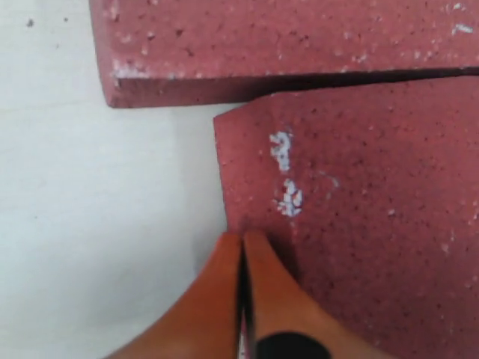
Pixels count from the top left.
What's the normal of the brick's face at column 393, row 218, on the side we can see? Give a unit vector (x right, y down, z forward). x=0.37, y=-0.04, z=-0.93
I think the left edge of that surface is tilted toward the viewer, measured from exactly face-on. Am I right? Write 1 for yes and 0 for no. 1
